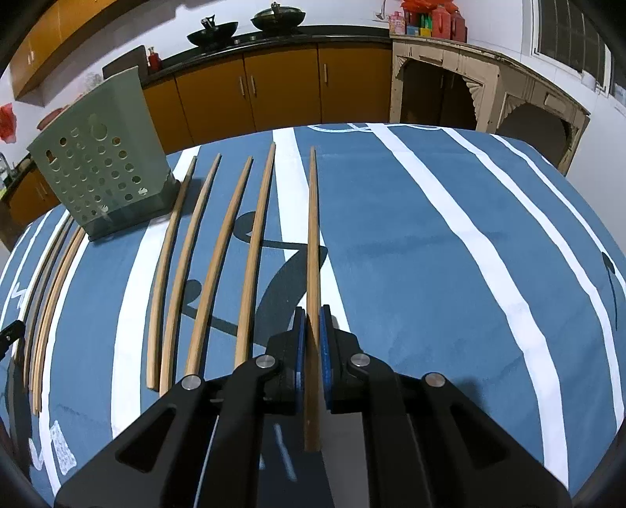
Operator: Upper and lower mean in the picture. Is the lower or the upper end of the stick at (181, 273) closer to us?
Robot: The lower end
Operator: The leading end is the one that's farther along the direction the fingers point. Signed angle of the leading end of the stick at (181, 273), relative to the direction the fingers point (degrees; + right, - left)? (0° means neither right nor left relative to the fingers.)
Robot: -8
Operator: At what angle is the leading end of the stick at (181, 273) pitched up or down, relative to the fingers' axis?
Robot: 36 degrees up
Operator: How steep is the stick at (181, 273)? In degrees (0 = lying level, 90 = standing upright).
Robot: 0 degrees
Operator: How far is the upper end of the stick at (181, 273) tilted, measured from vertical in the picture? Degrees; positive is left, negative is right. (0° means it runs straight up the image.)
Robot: -13
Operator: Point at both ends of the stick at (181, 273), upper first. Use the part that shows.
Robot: (220, 154) and (165, 396)
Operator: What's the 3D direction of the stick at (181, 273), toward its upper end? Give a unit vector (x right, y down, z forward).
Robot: [-0.12, -0.77, 0.62]
